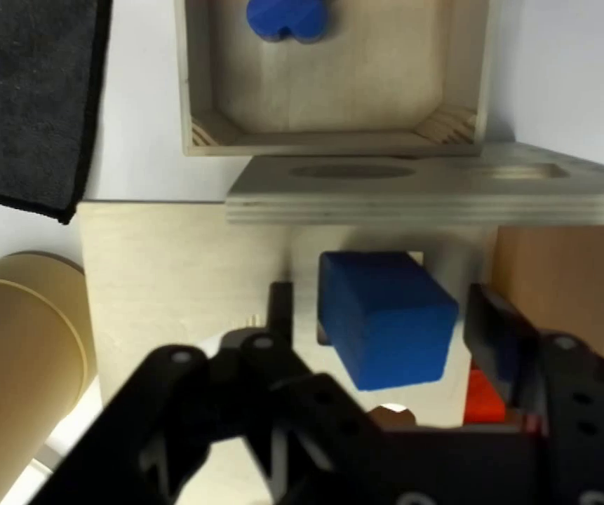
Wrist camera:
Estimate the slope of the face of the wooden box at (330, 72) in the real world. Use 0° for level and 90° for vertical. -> 2°
